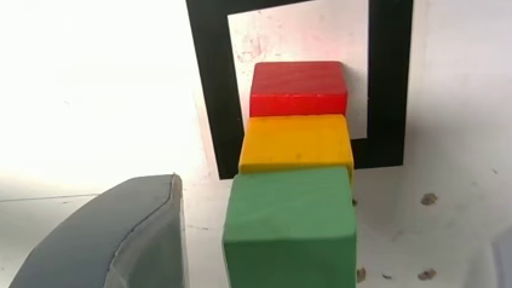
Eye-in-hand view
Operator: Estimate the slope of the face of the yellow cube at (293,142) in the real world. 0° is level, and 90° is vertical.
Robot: 89 deg
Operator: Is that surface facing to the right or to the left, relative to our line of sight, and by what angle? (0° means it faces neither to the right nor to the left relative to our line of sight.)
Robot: left by 2 deg
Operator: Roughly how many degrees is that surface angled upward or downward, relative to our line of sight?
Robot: up by 64 deg
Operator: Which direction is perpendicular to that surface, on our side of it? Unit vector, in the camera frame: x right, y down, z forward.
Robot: (-0.06, -0.89, -0.44)
